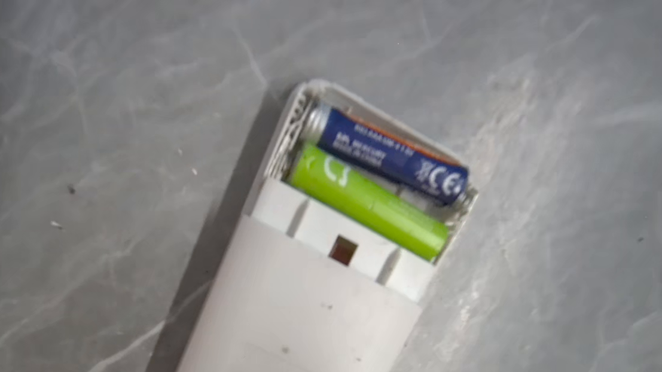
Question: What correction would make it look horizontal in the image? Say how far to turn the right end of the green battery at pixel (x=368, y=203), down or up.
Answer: Turn it up by 31°

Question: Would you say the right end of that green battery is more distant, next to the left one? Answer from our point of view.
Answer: Yes

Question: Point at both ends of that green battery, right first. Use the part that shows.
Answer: (x=442, y=248) and (x=296, y=160)

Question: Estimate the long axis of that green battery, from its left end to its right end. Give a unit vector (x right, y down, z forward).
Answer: [0.86, 0.49, 0.18]

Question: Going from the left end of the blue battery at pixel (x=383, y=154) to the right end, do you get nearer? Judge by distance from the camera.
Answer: No

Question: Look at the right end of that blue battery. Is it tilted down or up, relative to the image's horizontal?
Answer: Down

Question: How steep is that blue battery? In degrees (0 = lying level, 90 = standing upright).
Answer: 3°

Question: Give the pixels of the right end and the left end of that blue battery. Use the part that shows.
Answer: (x=465, y=189) and (x=306, y=121)

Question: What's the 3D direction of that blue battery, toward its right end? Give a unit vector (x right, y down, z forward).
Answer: [0.92, 0.38, 0.14]

